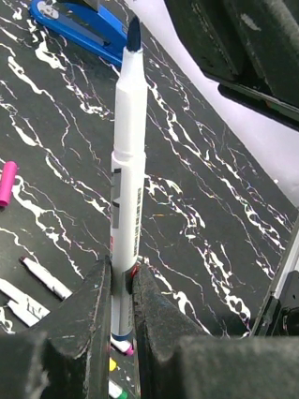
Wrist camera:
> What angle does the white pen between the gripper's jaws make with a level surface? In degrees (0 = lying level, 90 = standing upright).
52 degrees
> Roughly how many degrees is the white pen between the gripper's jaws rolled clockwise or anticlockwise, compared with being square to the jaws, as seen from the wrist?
clockwise by 2 degrees
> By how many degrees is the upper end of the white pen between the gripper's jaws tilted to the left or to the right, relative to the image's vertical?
right by 2 degrees
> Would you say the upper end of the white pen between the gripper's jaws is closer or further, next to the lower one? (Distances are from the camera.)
closer
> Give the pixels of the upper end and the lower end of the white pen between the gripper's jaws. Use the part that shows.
(135, 17) and (122, 339)
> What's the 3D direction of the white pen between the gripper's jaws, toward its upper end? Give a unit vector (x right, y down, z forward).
x=0.07, y=-0.81, z=-0.58
